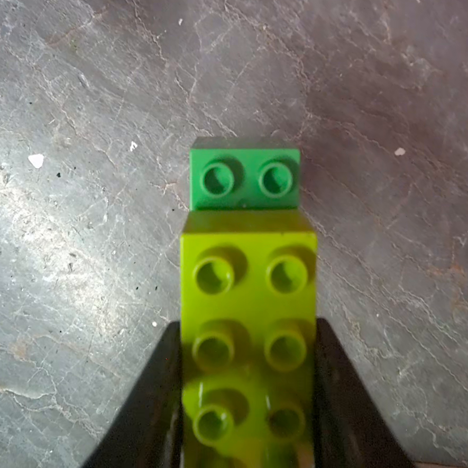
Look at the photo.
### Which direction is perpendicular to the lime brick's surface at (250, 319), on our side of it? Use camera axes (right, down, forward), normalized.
[0.04, 0.27, -0.96]

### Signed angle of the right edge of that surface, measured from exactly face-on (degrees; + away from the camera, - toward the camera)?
5

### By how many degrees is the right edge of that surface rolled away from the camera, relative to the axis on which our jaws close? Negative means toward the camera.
4

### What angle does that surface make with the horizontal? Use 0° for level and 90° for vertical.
4°.

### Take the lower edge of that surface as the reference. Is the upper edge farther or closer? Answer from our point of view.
Closer.

